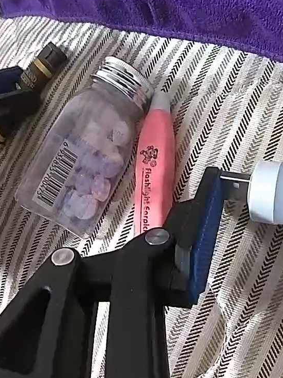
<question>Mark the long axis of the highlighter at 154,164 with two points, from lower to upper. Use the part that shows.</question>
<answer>152,238 and 161,90</answer>
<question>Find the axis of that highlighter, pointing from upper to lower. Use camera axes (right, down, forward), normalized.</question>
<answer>x=-0.08, y=0.97, z=-0.24</answer>
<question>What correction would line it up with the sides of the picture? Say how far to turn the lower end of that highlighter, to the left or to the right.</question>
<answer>turn it right by 4°</answer>
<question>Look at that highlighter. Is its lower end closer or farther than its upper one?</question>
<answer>closer</answer>
